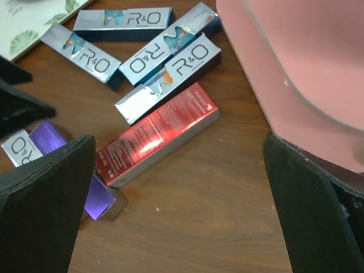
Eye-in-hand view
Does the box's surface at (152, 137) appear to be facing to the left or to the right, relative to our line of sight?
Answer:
To the left
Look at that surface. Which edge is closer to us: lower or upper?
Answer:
The lower edge
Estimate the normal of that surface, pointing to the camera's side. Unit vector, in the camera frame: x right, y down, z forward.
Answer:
x=-0.20, y=-0.28, z=-0.94
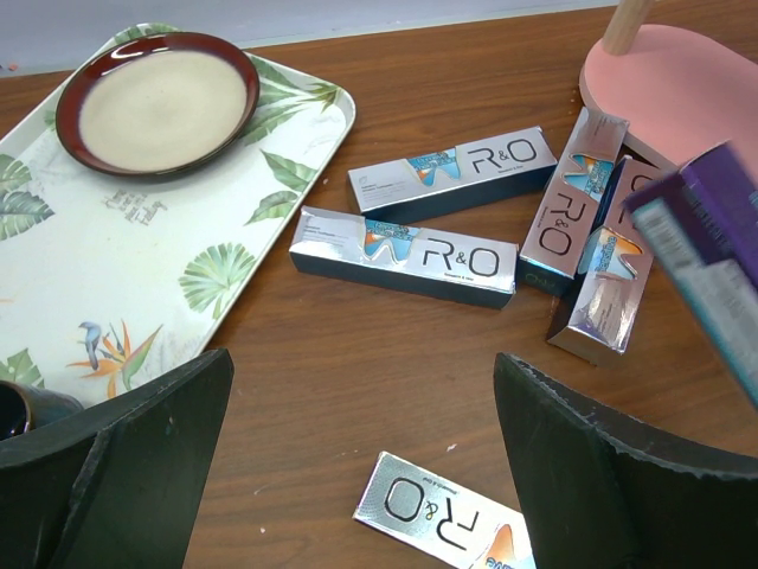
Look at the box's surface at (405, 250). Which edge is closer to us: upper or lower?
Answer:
The lower edge
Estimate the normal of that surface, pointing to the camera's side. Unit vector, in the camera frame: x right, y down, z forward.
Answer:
x=-0.01, y=-0.40, z=-0.92
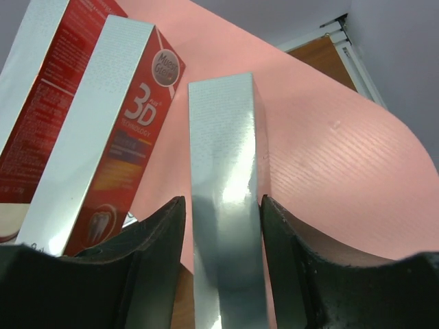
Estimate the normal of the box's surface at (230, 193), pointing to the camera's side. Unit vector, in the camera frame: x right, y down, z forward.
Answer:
x=-0.24, y=-0.16, z=-0.96
